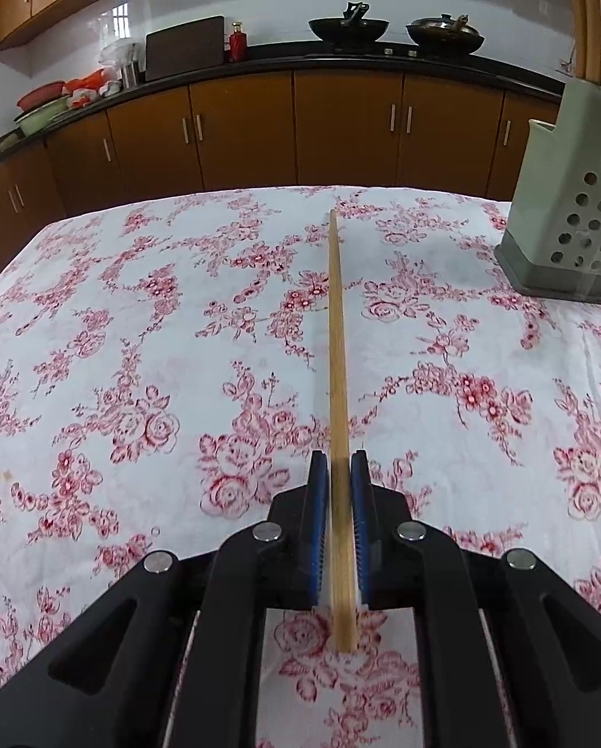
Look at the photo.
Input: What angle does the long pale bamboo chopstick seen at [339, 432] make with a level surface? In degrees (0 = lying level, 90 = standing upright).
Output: 1°.
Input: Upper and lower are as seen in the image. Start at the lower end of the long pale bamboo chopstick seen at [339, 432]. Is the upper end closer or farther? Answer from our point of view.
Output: Farther.
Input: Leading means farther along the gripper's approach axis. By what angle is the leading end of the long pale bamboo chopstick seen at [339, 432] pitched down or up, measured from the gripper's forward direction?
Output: Up by 35°.
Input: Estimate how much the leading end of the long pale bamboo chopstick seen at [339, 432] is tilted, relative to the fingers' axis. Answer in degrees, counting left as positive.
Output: 1
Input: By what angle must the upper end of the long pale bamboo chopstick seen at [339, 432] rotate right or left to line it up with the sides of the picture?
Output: Turn it right by 2°.
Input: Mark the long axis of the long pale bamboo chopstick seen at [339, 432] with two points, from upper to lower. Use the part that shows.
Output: [333, 209] and [345, 651]
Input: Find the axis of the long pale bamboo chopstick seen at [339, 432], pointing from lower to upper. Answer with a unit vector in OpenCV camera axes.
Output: (0.05, -0.77, 0.63)
